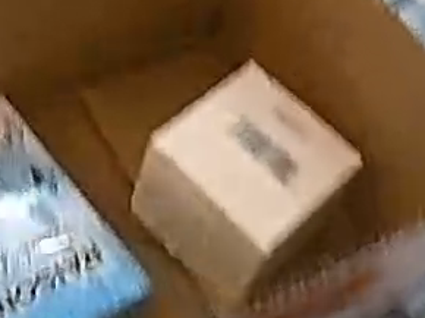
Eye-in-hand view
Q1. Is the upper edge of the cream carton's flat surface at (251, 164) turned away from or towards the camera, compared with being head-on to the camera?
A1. away

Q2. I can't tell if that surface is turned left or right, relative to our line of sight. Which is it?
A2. right

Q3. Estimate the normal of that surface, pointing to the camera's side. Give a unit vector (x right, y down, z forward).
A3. x=0.20, y=-0.51, z=-0.84

